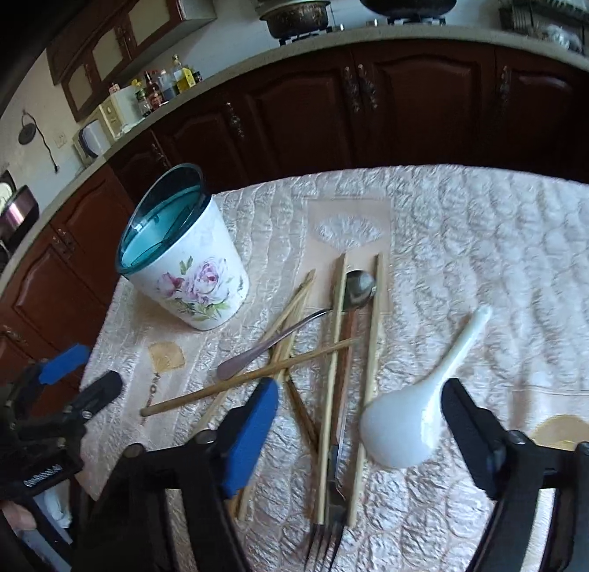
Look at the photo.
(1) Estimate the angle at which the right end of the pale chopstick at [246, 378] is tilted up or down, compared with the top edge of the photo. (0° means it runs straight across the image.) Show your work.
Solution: Ends: right [355, 338]; left [140, 413]
Result: 19° up.
